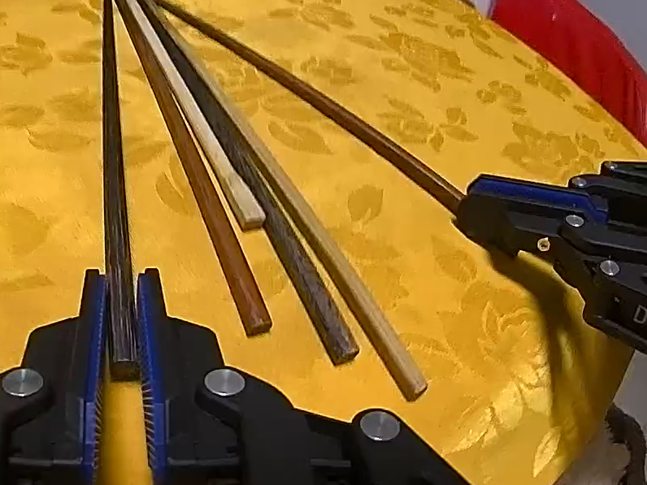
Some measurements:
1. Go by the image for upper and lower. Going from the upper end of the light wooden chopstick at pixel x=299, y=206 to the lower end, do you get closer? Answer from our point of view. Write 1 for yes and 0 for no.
1
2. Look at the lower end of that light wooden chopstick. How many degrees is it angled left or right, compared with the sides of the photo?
Right by 34 deg
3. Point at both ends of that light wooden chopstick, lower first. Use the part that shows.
x=416, y=398 and x=164, y=22
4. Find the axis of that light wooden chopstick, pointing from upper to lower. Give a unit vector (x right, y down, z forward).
x=0.50, y=0.74, z=-0.46
